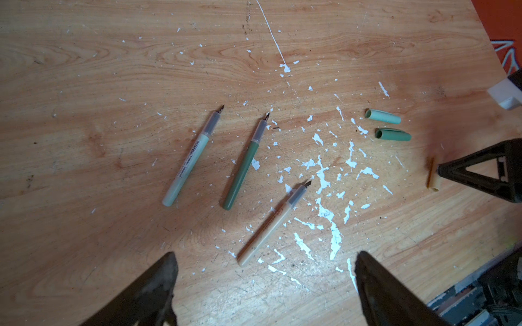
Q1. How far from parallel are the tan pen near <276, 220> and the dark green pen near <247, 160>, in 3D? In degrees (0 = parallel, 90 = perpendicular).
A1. 22°

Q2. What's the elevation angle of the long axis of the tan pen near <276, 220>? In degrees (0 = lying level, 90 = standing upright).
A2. 2°

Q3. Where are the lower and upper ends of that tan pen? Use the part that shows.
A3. <239, 264> and <310, 180>

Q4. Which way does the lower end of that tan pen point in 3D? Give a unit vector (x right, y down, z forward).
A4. (-0.70, 0.66, -0.26)

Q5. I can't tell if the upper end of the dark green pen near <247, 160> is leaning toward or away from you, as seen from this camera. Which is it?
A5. away

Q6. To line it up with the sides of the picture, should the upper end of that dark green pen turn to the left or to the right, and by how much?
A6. turn it 23° left

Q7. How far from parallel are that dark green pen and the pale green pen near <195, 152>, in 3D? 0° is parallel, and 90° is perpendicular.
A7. 2°

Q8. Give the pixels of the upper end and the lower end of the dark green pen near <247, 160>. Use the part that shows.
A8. <268, 112> and <226, 209>

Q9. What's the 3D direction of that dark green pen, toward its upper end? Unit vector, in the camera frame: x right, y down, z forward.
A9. (0.39, -0.89, 0.26)

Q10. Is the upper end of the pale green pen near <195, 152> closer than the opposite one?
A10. no

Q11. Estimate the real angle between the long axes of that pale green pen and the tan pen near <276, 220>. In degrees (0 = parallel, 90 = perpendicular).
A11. 21°

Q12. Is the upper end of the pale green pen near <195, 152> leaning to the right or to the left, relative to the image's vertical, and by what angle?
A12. 30° right

